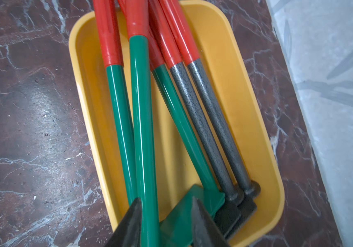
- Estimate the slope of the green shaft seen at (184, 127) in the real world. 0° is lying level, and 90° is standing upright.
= 12°
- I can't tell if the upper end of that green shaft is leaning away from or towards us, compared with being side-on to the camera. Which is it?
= towards us
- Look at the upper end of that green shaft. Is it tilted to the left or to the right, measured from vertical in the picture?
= to the left
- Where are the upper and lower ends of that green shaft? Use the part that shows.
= (157, 66) and (212, 192)
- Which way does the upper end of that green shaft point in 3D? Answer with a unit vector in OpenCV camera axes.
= (-0.42, -0.88, -0.22)
